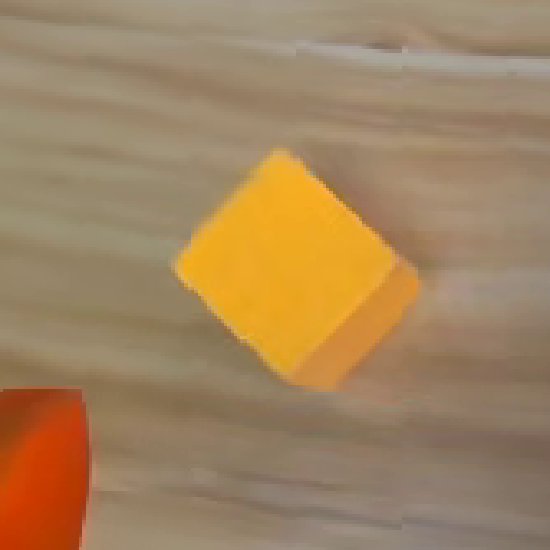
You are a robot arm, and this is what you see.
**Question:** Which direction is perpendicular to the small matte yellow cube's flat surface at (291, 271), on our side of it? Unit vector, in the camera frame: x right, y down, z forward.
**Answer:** x=-0.29, y=-0.19, z=-0.94

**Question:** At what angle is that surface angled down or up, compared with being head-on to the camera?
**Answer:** 12° up

